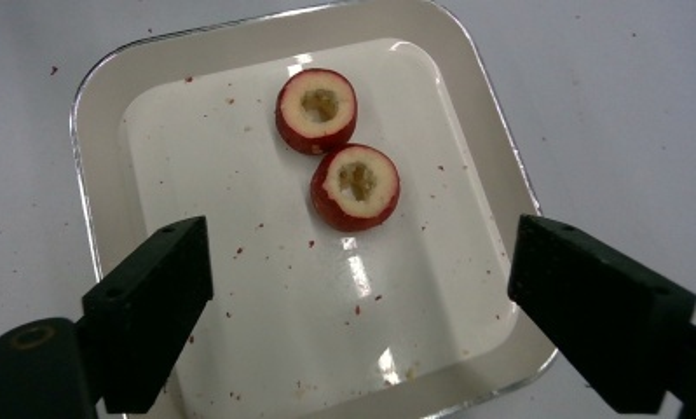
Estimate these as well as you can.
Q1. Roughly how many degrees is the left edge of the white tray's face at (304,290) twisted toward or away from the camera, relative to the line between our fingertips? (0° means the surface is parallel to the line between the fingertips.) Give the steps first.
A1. Normal (right, down, forward): x=0.14, y=-0.19, z=-0.97
Line between the fingertips: x=1.00, y=0.01, z=0.07
Result: 5° toward the camera

